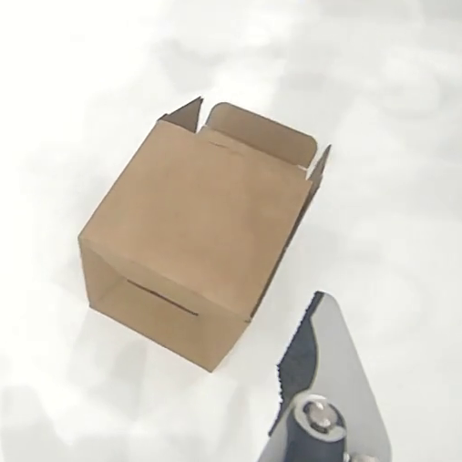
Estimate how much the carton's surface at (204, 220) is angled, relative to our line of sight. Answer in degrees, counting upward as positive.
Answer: 33
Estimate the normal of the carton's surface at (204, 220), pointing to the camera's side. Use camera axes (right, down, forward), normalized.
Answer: x=0.20, y=-0.52, z=-0.83
